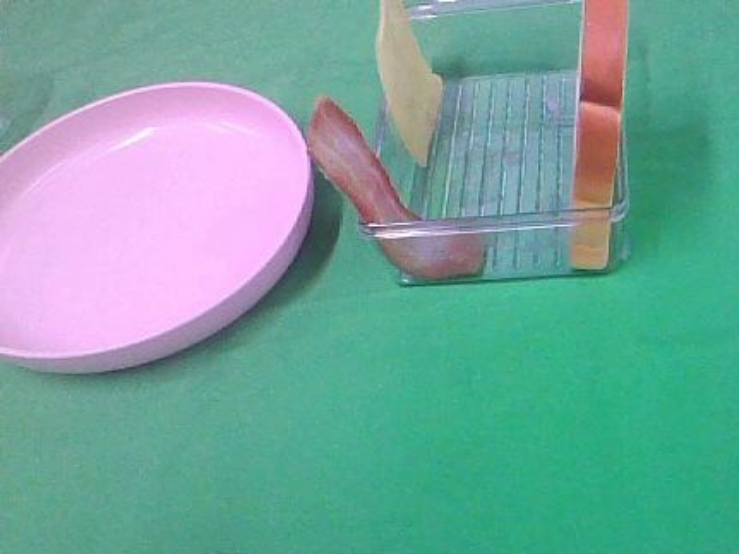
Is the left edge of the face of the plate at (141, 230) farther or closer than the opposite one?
Farther.
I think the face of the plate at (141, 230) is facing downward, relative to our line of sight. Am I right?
No.
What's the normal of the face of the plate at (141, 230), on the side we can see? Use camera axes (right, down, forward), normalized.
x=-0.25, y=-0.63, z=-0.73
